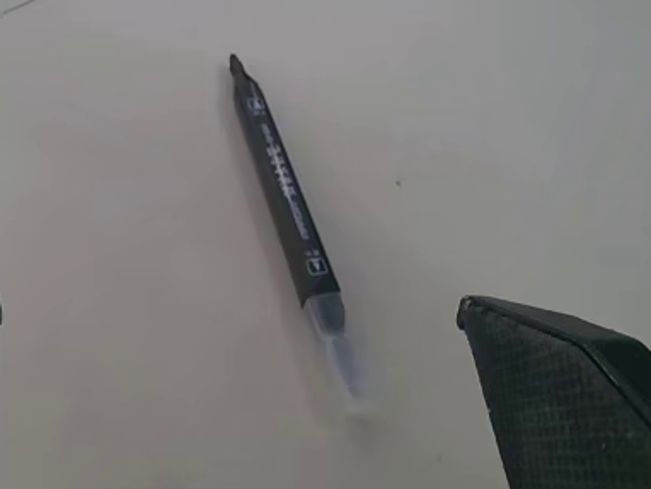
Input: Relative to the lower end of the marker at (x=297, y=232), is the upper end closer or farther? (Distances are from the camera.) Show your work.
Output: Ends: upper (x=234, y=55); lower (x=359, y=411)
Axis, lower to upper (right, down, forward): (-0.29, -0.79, 0.53)
Result: farther
